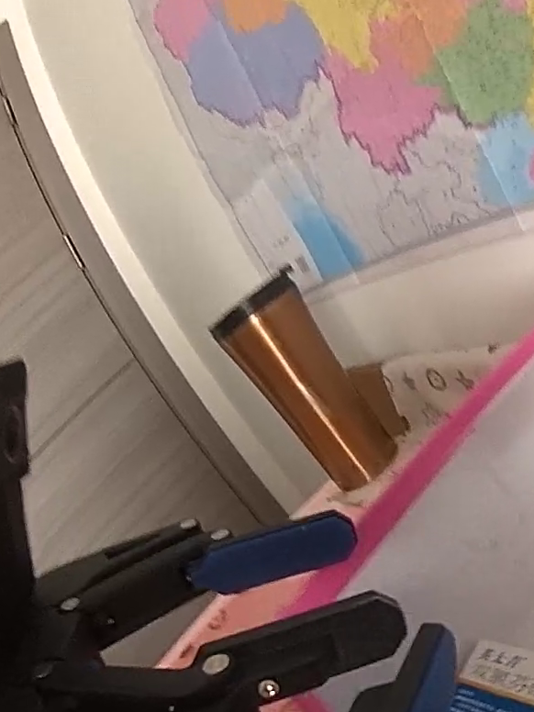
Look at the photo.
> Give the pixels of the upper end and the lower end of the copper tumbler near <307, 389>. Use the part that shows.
<246, 298> and <373, 478>
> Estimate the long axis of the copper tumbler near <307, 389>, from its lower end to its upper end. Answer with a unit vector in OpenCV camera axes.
(-0.59, -0.79, -0.17)
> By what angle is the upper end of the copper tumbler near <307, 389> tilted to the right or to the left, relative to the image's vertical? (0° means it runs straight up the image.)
35° left.
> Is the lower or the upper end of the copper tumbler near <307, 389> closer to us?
Upper.
